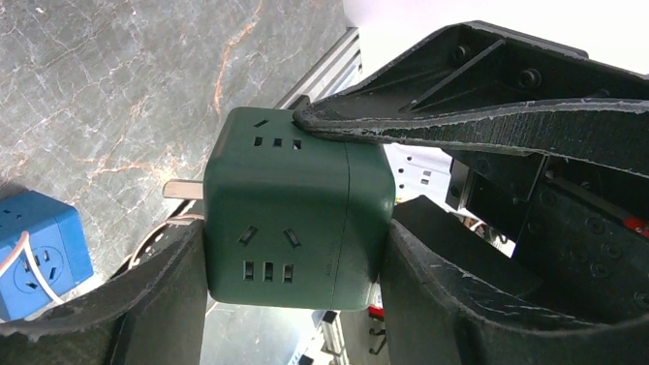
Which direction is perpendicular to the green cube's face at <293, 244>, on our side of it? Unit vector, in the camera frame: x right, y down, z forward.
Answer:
[0.03, 0.45, -0.89]
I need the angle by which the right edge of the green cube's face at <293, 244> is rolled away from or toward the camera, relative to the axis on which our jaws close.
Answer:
Toward by 1°.
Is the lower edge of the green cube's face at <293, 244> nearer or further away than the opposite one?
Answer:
Further away.
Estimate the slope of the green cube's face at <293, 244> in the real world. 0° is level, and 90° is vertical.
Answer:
61°.
